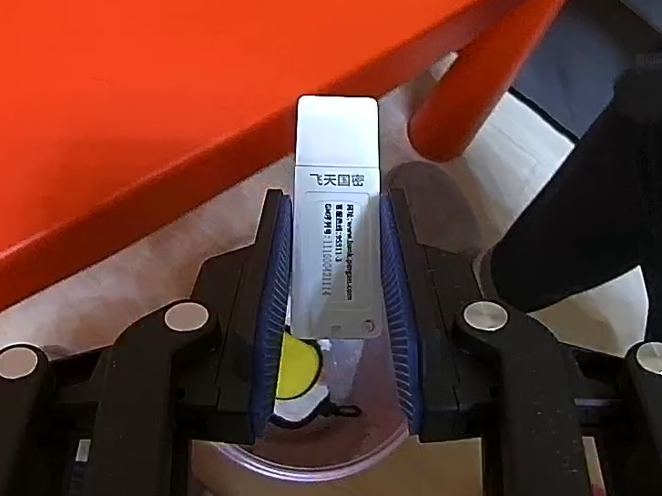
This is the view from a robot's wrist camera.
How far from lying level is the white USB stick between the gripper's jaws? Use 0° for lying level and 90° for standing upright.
10 degrees
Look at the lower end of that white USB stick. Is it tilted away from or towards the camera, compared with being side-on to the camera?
towards
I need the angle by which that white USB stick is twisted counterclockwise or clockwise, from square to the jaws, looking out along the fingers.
3 degrees clockwise
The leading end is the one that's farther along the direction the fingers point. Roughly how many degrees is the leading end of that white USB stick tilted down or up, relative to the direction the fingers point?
50 degrees up
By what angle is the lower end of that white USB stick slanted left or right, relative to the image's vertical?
2 degrees left
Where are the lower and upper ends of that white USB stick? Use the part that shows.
(x=334, y=340) and (x=343, y=96)
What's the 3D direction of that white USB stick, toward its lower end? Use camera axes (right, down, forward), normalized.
x=-0.04, y=0.99, z=-0.11
